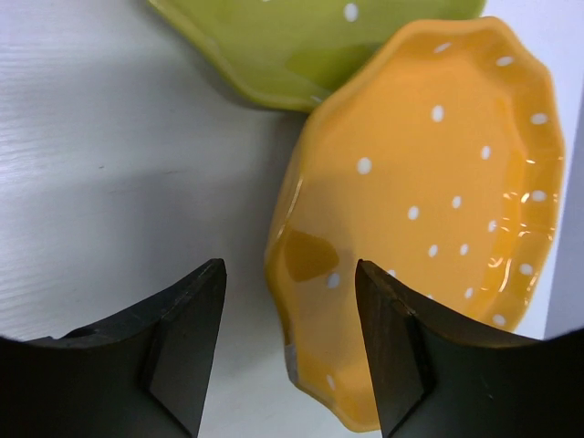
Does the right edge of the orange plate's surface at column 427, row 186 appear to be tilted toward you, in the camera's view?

no

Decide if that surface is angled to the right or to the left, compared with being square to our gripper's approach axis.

right

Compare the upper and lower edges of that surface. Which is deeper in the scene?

lower

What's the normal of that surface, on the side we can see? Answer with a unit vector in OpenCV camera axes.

[0.51, 0.24, -0.82]

